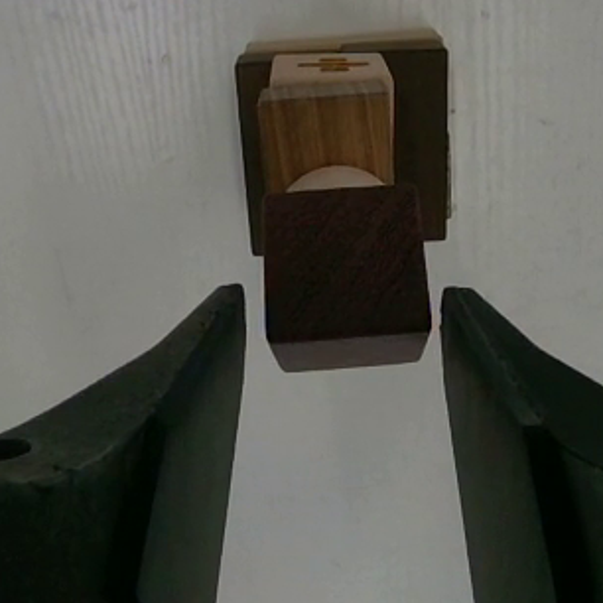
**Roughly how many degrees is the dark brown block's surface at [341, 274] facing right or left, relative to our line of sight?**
2° left

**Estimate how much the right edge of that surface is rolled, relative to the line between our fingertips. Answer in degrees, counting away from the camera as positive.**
-1

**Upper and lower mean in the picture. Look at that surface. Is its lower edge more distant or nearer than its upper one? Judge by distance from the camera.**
nearer

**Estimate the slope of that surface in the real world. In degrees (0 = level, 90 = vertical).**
45°

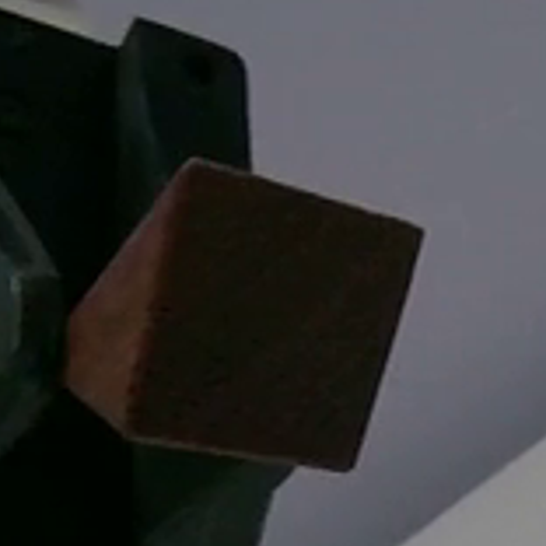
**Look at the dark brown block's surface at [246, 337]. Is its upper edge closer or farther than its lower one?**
closer

